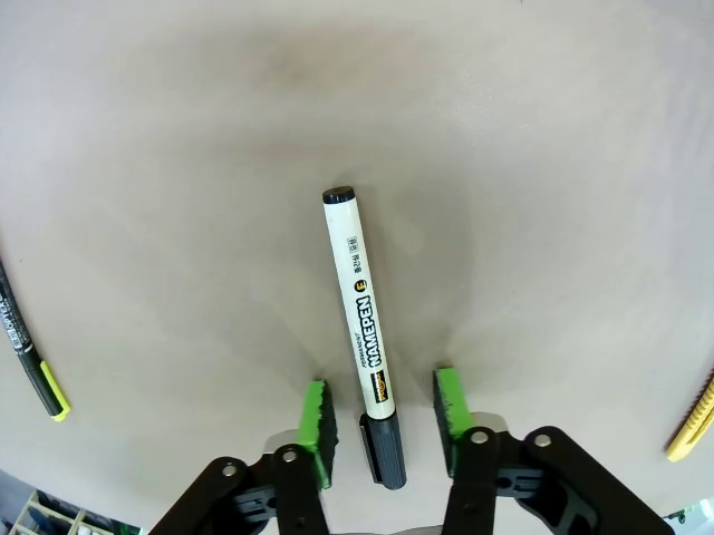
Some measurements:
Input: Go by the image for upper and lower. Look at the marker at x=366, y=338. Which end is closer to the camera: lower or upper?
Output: the upper end
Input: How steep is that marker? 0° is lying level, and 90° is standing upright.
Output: 2°
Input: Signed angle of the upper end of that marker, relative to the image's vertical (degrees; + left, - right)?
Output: 10
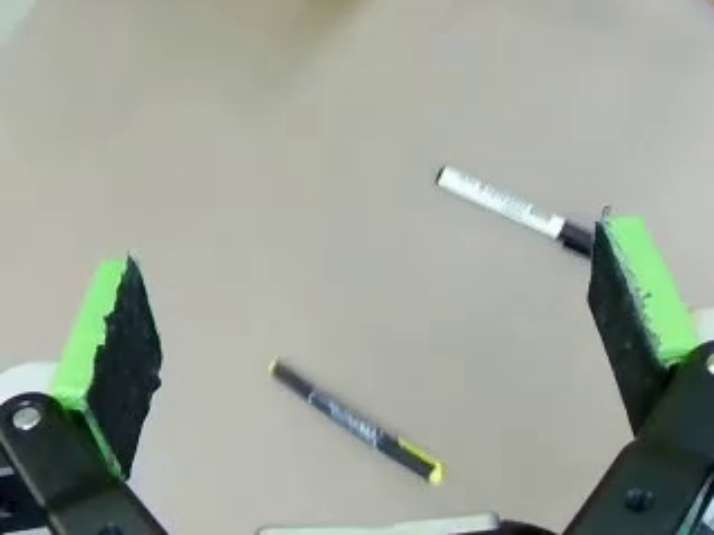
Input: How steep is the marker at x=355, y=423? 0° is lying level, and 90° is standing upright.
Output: 2°
